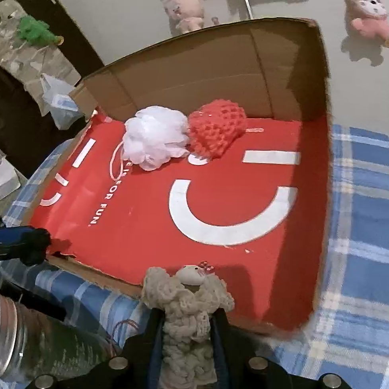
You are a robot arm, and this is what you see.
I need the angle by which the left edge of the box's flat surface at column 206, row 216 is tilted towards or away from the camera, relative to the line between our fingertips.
22 deg away.
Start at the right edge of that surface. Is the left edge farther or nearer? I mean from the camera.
Farther.
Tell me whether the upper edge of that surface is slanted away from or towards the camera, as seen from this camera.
Away.
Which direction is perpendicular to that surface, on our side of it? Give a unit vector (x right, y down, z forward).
x=-0.35, y=-0.64, z=-0.68
